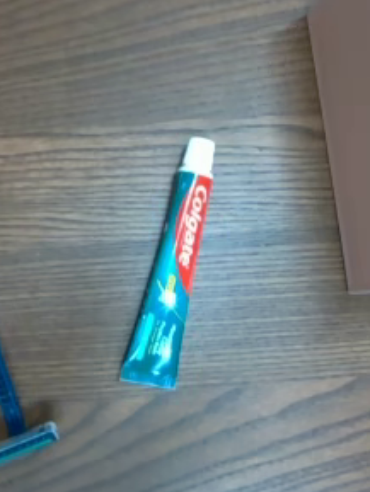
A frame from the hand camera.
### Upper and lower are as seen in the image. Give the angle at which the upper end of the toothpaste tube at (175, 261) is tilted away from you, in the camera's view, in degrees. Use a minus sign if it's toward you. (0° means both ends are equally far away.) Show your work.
Ends: upper (203, 138); lower (147, 386)
Axis, lower to upper (right, down, forward): x=0.22, y=-0.97, z=0.04
Result: 0

